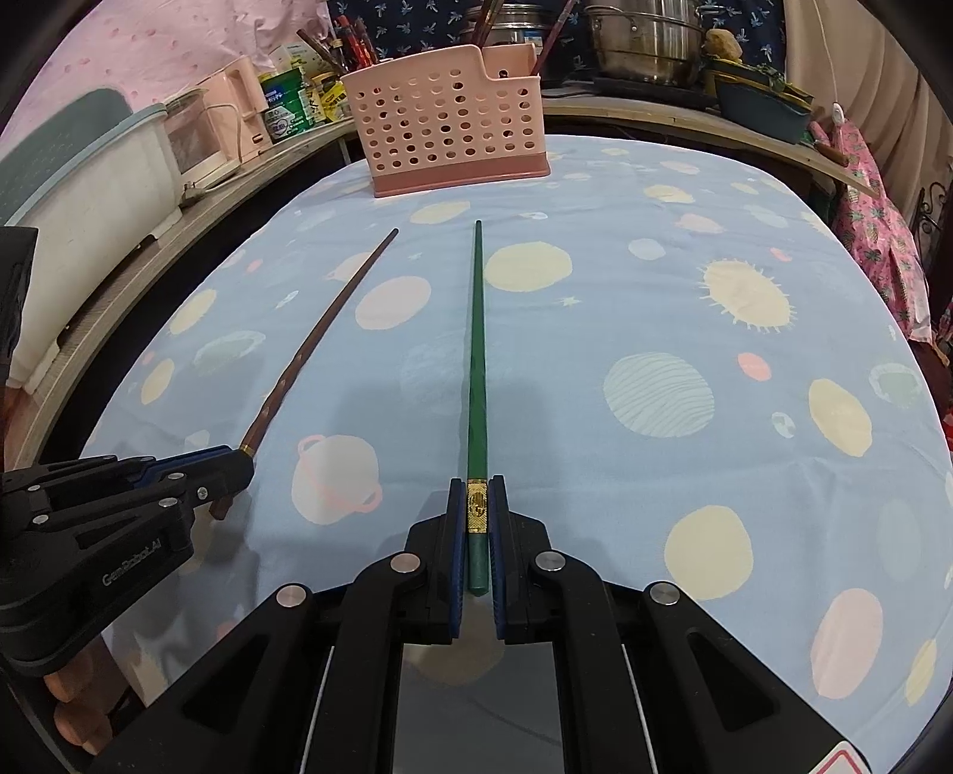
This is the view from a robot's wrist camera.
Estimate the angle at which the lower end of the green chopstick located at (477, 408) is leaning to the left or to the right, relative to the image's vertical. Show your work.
Ends: lower (477, 595); upper (478, 220)
Result: 0 deg
